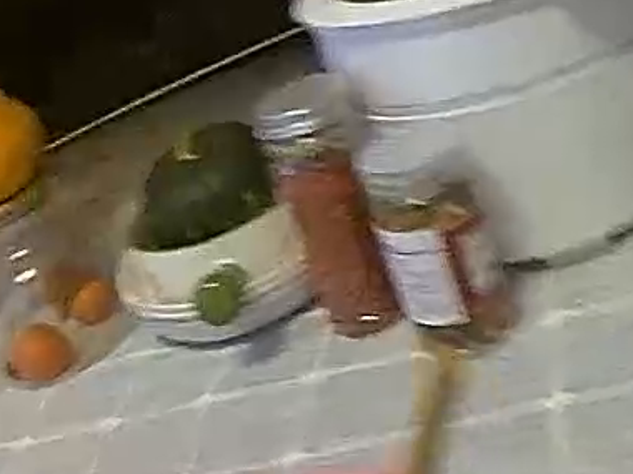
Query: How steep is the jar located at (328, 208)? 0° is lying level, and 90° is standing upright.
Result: 86°
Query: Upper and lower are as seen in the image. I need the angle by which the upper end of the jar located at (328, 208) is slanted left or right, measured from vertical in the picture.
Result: Left by 17°
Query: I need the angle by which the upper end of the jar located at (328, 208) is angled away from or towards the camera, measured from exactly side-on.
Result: Towards the camera by 21°
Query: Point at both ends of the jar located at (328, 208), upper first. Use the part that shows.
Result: (292, 81) and (368, 333)
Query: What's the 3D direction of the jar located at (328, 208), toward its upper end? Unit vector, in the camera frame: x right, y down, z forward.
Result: [-0.30, -0.88, -0.38]
